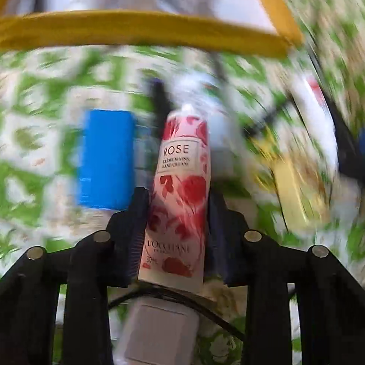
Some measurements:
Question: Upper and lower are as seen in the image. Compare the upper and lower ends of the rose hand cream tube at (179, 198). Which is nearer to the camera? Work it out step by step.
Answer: Ends: lower (171, 291); upper (187, 104)
Axis, upper to lower (right, down, forward): (-0.08, 0.98, -0.20)
Result: lower

